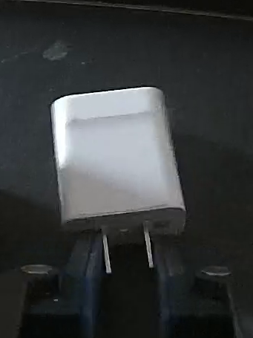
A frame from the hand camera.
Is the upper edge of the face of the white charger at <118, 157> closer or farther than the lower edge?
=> farther
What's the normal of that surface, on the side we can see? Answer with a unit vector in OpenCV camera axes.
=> (-0.10, -0.53, -0.84)
